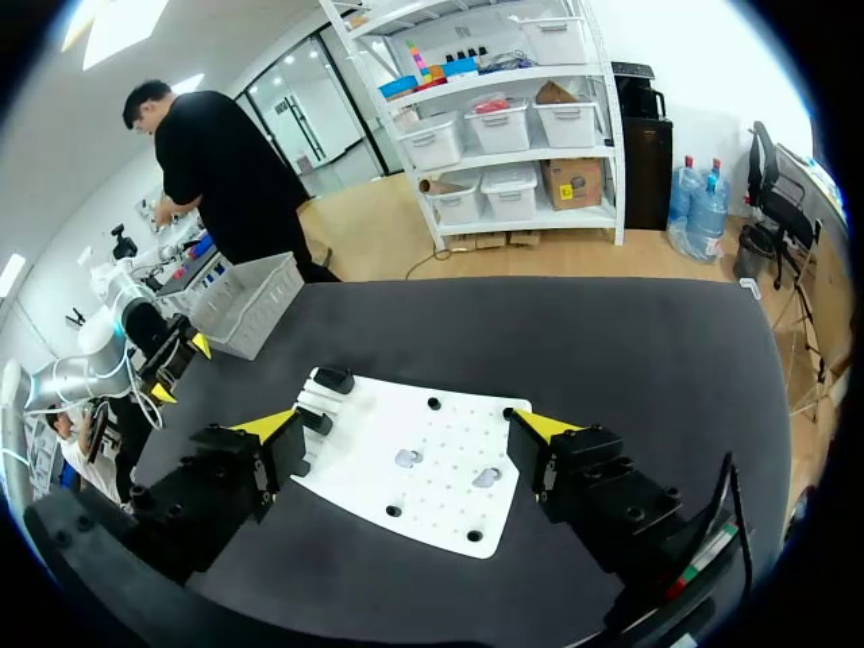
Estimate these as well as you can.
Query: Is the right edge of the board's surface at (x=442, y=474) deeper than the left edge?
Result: Nope
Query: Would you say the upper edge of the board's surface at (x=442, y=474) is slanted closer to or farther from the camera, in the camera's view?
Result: Farther from the camera
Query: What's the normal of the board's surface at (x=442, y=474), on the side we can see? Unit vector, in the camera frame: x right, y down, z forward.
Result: [-0.31, -0.63, -0.71]
